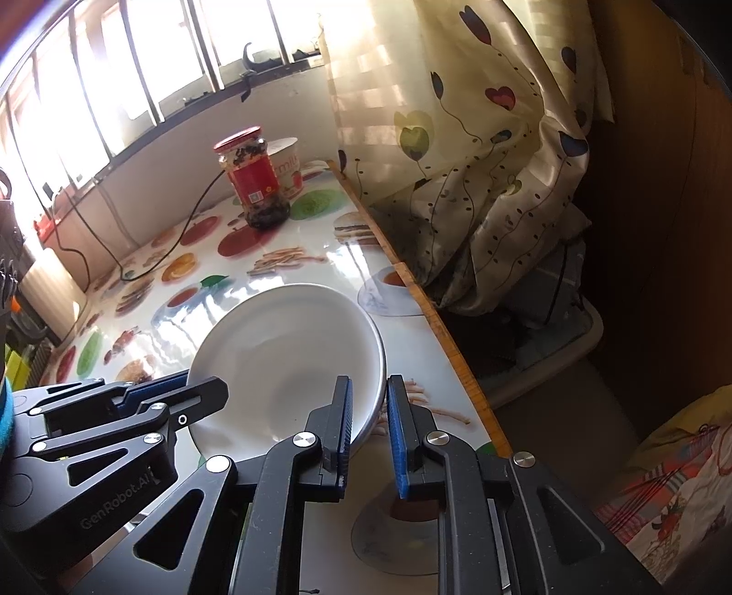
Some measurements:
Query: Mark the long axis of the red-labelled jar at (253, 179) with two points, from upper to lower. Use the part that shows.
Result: (236, 133) and (272, 226)
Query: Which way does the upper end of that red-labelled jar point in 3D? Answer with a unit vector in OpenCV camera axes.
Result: (-0.18, -0.70, -0.69)
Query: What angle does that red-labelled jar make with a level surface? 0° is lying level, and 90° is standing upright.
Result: 88°
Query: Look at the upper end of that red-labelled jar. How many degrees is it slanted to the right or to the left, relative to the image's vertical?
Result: to the left by 21°
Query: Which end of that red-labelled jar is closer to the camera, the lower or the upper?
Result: the upper end
